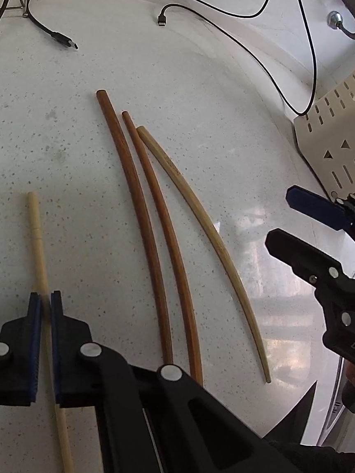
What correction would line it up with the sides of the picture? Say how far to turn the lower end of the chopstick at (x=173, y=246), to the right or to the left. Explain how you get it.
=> Ends: lower (x=197, y=387); upper (x=123, y=111)
Result: Turn it to the left by 15°
